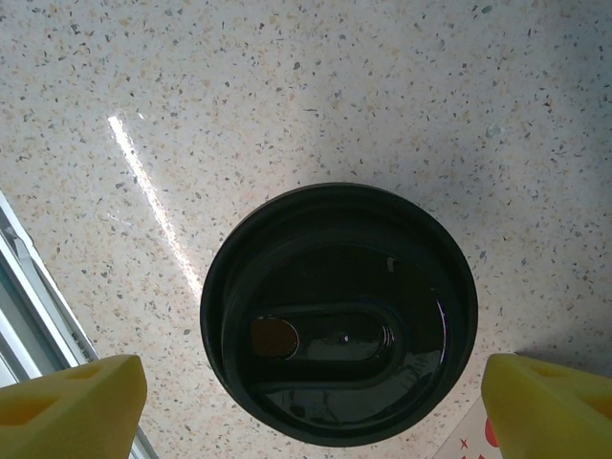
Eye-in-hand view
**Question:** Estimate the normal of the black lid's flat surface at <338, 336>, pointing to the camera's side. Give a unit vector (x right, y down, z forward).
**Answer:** [-0.07, 0.22, -0.97]

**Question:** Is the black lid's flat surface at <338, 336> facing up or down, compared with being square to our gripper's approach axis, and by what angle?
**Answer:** 13° up

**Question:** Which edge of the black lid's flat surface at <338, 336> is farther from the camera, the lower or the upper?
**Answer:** lower

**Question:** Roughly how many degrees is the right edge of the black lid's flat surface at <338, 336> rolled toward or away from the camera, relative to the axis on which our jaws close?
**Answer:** 3° toward

